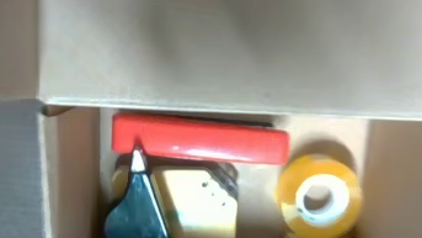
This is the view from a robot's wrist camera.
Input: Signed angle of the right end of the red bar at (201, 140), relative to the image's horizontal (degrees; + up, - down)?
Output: -7
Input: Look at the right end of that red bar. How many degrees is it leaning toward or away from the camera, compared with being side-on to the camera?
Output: toward the camera by 2°
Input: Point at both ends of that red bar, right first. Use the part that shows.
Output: (288, 151) and (112, 130)
